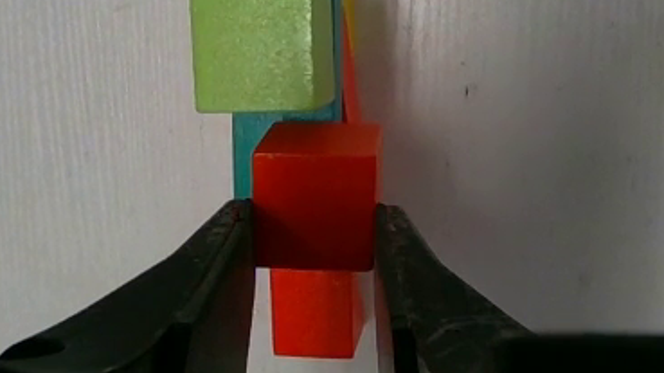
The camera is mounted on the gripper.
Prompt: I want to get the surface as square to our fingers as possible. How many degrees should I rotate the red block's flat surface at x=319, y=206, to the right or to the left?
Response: Turn it right by 6°

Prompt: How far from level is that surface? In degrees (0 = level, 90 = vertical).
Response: 7°

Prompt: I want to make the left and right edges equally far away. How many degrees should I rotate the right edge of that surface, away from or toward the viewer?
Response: Turn it away from the viewer by 7°

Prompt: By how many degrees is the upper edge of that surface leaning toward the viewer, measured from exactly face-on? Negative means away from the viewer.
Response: 20

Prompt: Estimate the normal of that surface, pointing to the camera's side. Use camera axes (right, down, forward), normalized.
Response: (-0.10, 0.31, -0.95)

